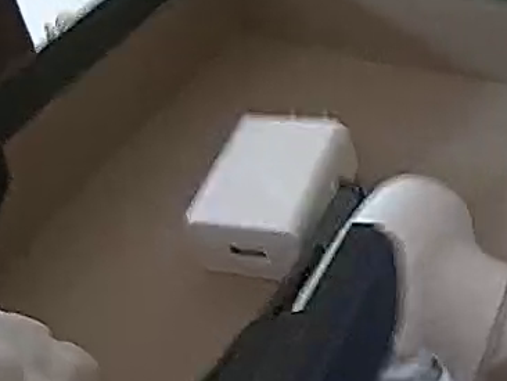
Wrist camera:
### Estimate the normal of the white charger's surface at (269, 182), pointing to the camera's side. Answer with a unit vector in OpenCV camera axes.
x=-0.31, y=-0.71, z=-0.64

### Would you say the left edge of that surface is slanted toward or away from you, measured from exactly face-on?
away

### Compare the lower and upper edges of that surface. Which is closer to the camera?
the lower edge

